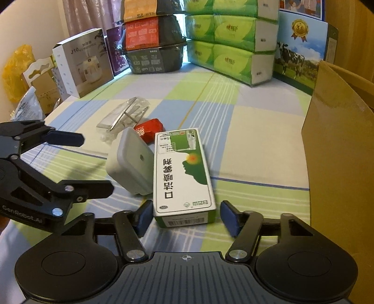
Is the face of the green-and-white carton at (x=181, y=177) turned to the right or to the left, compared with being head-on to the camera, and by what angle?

7 degrees left

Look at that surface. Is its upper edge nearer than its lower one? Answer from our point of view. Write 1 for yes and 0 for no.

0

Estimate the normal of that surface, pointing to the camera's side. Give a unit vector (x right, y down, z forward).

(-0.08, -0.69, -0.72)

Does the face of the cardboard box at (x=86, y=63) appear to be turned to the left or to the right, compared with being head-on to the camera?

Right

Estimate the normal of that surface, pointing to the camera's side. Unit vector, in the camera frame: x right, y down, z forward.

(0.80, 0.39, -0.46)

